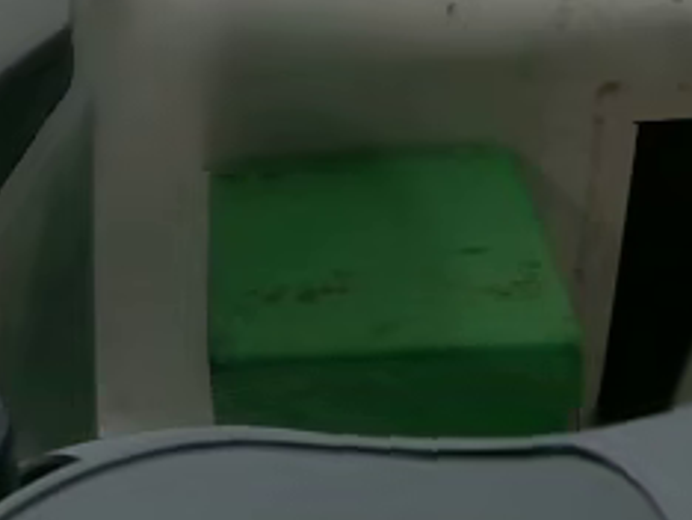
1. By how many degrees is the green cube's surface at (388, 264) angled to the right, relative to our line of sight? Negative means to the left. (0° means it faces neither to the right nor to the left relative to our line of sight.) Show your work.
Normal (right, down, forward): (0.00, -0.77, -0.63)
Result: 2
